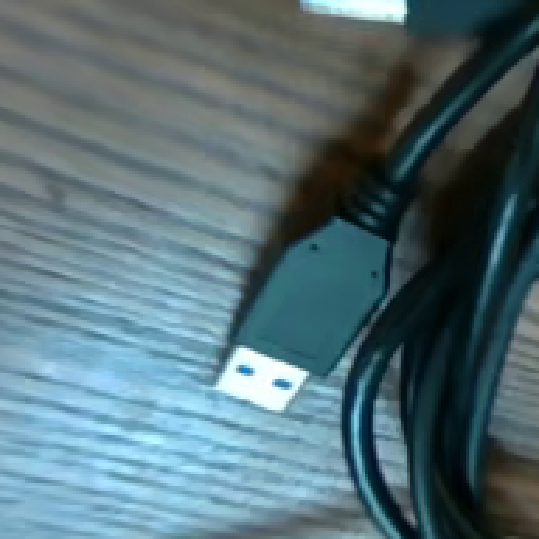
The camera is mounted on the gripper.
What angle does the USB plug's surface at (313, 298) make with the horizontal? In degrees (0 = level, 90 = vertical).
4°

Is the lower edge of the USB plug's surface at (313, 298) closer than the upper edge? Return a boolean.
false

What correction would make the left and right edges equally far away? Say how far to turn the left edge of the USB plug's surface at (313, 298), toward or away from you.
turn it 7° toward me

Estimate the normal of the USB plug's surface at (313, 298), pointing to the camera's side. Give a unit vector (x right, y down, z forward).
x=-0.15, y=0.41, z=-0.90

